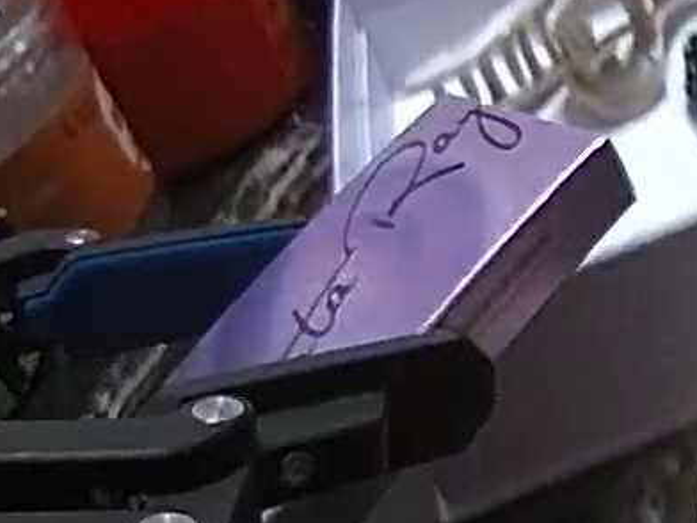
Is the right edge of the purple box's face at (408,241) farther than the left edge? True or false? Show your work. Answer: Normal (right, down, forward): (-0.52, -0.65, -0.56)
Result: false
